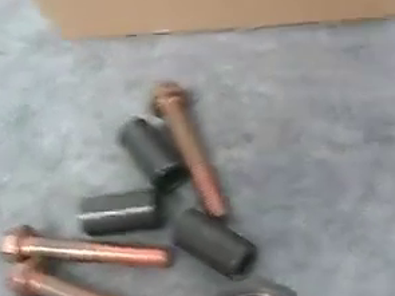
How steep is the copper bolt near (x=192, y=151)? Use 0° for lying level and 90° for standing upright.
4 degrees.
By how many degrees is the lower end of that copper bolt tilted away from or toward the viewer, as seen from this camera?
32 degrees toward.
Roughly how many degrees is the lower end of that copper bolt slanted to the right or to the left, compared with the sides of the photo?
24 degrees right.
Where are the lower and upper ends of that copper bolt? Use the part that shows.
(x=221, y=216) and (x=162, y=82)
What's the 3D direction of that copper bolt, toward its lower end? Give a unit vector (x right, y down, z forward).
x=0.34, y=0.78, z=-0.53
